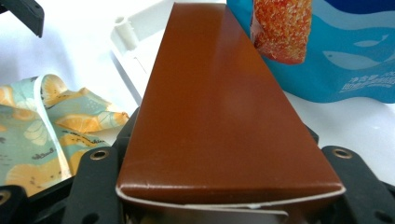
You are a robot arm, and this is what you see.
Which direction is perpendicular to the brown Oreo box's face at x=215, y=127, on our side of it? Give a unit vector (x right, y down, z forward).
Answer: x=0.05, y=-0.73, z=-0.68
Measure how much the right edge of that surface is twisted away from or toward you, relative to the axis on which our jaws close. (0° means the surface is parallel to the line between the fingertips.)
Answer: Away by 2 degrees
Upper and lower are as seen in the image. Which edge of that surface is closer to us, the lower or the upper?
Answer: Lower
